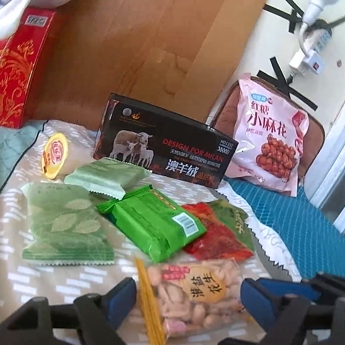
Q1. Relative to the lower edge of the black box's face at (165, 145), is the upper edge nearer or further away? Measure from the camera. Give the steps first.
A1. Normal (right, down, forward): [0.27, 0.38, -0.89]
Result: Nearer

